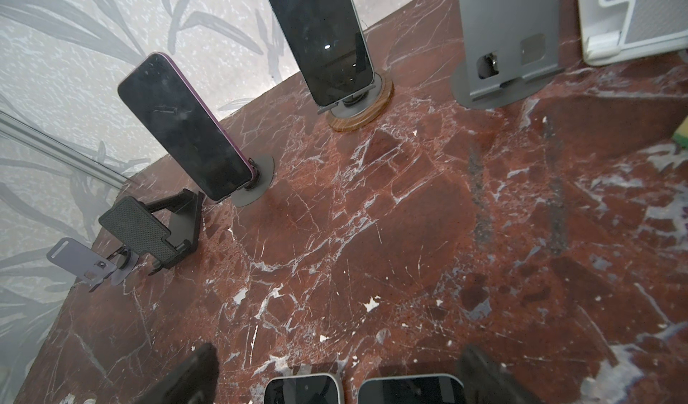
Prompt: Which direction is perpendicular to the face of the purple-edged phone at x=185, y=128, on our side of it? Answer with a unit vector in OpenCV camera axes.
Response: [0.03, 0.46, -0.89]

